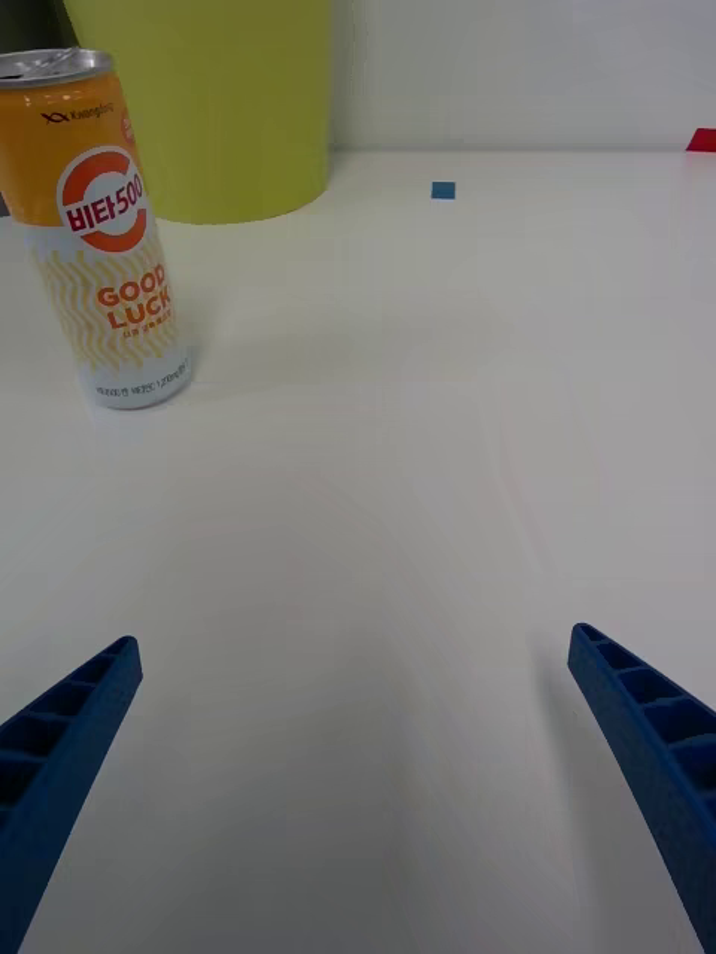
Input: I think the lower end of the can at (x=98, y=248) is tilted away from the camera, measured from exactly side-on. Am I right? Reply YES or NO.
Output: YES
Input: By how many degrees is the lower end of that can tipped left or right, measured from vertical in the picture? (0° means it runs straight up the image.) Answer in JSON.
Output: {"direction": "right", "degrees": 15}
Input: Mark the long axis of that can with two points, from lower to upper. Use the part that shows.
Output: (x=141, y=407) and (x=43, y=48)
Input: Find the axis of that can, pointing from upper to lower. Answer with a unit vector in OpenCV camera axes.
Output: [-0.04, 0.71, 0.70]
